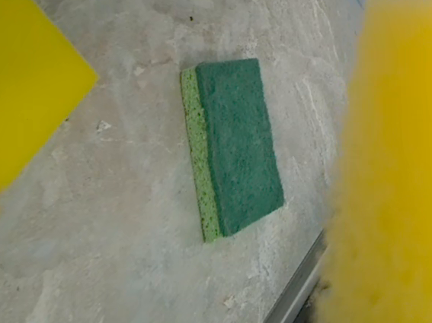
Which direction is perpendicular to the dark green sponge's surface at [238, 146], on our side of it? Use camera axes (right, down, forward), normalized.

(0.74, -0.15, -0.66)

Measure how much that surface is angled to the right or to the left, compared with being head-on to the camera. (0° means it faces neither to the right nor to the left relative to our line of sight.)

50 deg right

